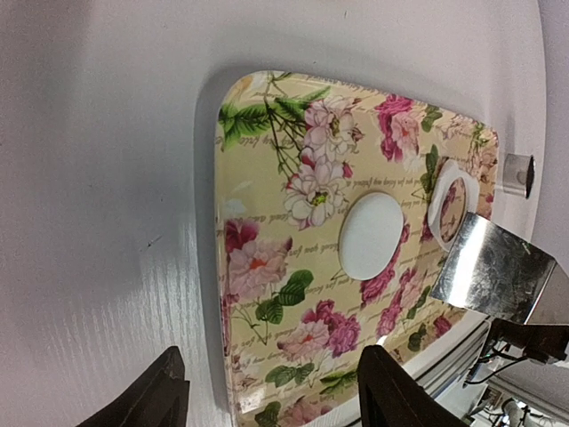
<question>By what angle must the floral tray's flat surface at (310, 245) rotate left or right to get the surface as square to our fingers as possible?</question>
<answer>Turn it 32° left</answer>
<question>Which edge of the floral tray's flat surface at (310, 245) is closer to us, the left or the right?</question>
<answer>The left edge</answer>
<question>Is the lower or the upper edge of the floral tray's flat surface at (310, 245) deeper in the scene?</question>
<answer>The lower edge</answer>
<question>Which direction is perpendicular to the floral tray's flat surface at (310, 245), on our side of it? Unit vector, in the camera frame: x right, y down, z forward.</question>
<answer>[0.53, 0.21, -0.82]</answer>
